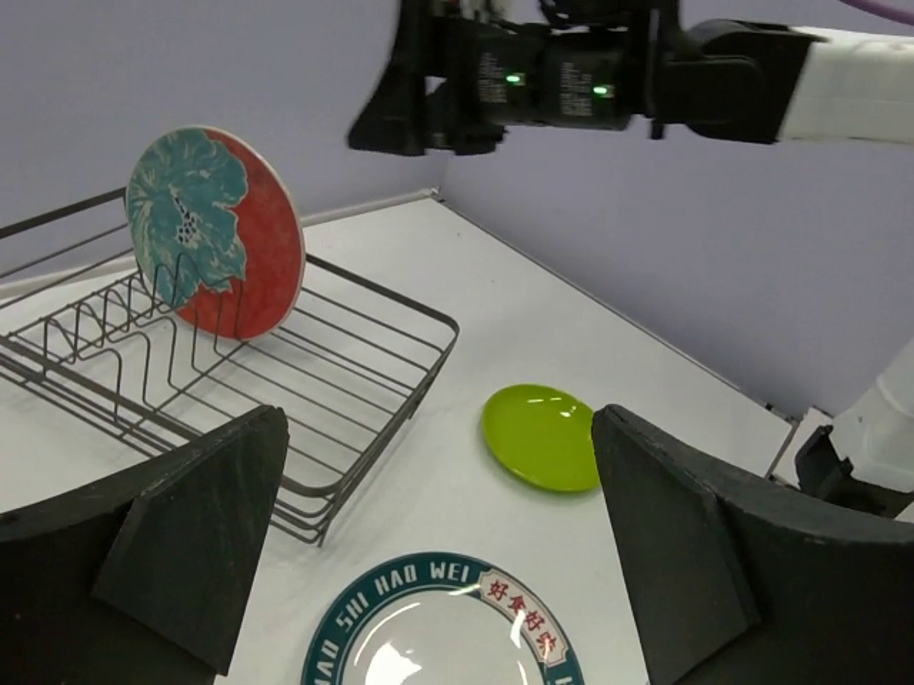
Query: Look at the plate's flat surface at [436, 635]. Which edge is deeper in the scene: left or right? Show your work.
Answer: Normal (right, down, forward): x=0.24, y=-0.75, z=-0.62
Result: Right
